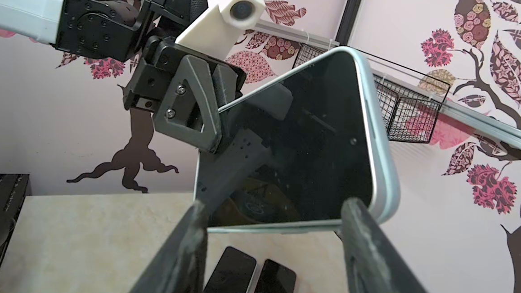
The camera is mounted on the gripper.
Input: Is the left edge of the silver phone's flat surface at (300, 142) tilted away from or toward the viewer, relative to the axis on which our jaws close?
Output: away from the viewer
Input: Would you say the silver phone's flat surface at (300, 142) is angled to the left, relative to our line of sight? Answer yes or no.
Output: yes
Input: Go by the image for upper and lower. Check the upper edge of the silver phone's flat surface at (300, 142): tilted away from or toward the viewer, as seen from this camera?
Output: away from the viewer
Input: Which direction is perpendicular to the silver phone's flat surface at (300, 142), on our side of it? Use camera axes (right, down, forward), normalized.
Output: [-0.80, -0.15, -0.58]
